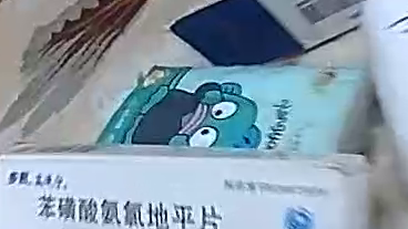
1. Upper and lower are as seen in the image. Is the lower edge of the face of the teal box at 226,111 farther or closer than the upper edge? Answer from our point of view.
Closer
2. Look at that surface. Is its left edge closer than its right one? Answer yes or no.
No
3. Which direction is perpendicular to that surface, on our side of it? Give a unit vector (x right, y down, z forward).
[-0.30, -0.72, -0.63]
